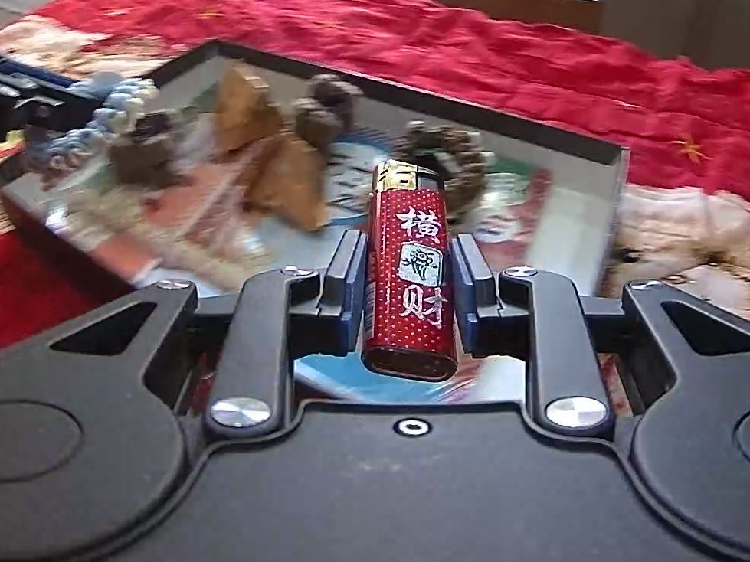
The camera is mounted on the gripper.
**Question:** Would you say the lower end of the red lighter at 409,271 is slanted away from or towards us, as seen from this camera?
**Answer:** towards

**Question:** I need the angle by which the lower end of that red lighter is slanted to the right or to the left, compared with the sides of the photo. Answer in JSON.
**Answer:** {"direction": "right", "degrees": 2}

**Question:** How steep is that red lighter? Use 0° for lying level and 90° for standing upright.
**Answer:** 3°

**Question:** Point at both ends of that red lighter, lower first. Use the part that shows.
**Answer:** 412,382 and 406,159

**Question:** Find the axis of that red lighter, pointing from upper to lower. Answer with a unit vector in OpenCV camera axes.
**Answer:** x=-0.02, y=0.78, z=-0.63

